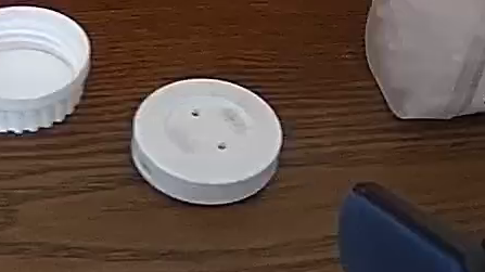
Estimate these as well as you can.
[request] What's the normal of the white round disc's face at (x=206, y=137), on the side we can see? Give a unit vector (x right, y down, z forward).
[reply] [0.15, -0.67, -0.72]
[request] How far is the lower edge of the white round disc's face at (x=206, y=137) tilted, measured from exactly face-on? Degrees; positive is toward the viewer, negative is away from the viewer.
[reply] 43
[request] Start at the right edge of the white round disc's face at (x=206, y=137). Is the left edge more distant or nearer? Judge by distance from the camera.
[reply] Nearer
